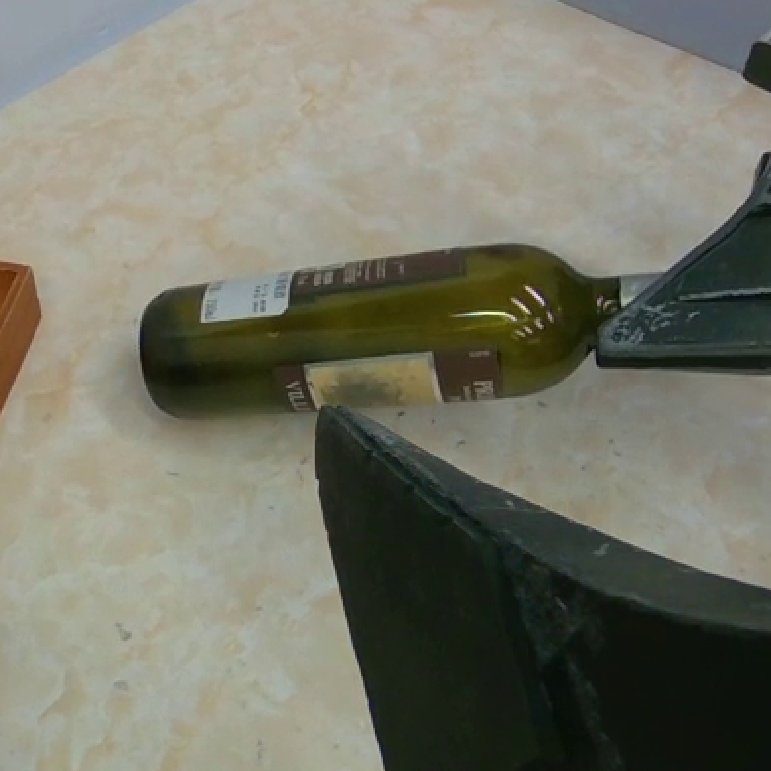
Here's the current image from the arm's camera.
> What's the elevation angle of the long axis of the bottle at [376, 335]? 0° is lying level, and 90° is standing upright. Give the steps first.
Ends: right [657, 302]; left [140, 362]
Axis, left to right (right, down, forward): x=0.99, y=-0.11, z=-0.10
Up: x=0.16, y=-0.56, z=-0.81
Result: 18 deg
